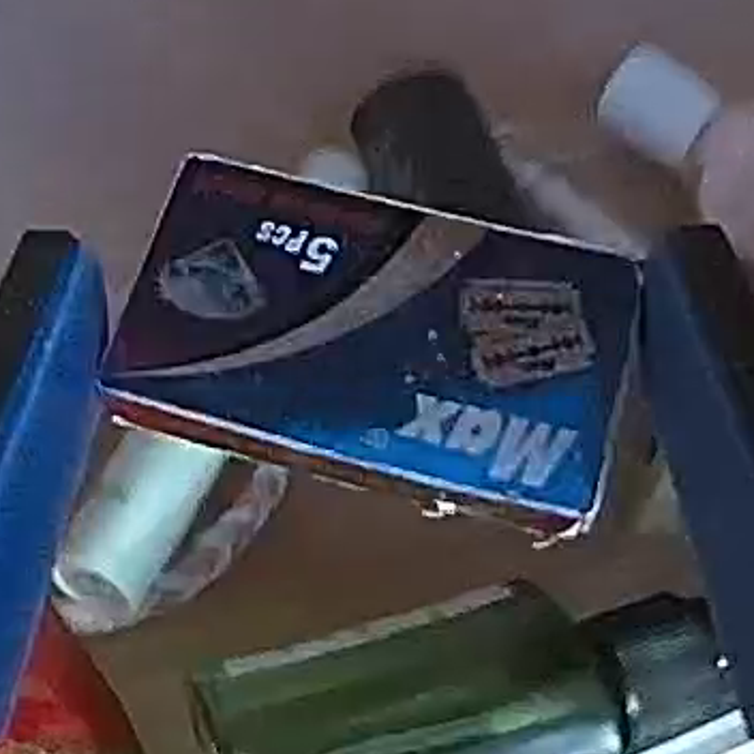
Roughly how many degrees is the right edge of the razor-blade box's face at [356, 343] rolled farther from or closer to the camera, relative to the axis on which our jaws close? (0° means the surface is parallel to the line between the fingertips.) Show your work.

Normal (right, down, forward): x=-0.01, y=-0.31, z=-0.95
Line between the fingertips: x=1.00, y=0.00, z=0.01
Result: 1° closer to the camera

